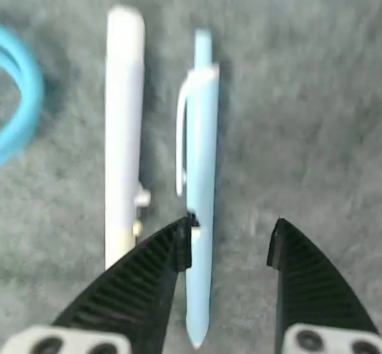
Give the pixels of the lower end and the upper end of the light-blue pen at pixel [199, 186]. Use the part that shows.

[198, 348] and [199, 29]

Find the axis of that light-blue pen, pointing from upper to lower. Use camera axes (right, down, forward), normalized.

(0.01, 0.93, 0.36)

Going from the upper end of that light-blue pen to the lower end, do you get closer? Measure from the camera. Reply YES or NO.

NO

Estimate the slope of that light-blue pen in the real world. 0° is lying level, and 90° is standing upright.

2 deg.

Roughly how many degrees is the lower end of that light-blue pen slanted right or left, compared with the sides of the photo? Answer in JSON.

{"direction": "none", "degrees": 0}

